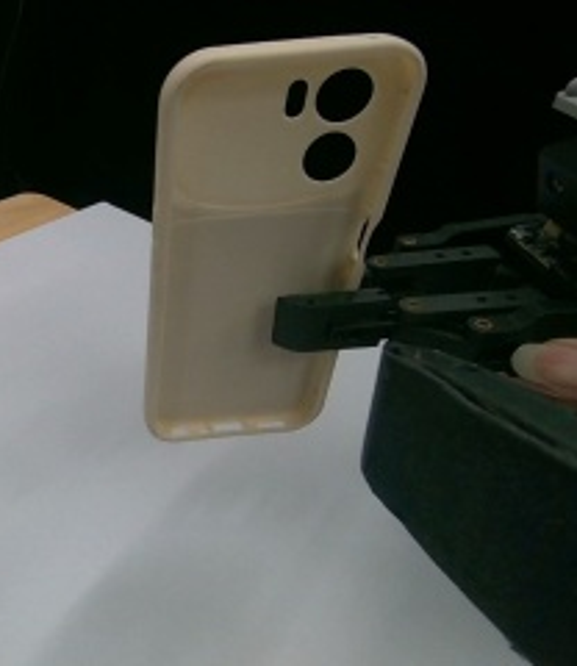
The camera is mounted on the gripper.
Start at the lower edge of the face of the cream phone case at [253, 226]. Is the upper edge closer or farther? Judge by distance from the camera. Closer
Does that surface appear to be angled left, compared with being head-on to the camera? No
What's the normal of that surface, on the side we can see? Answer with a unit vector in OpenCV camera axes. (0.37, 0.58, -0.72)
